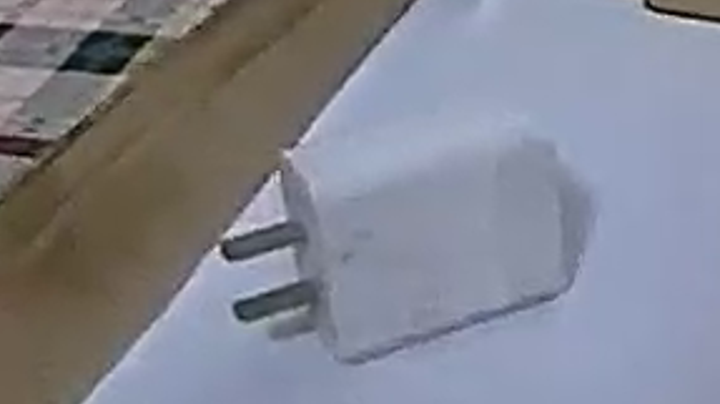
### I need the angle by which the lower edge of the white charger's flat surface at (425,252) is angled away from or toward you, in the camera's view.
25° away from me

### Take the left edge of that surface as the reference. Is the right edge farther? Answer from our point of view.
yes

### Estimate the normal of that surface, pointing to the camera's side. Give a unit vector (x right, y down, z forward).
x=0.32, y=0.38, z=-0.87

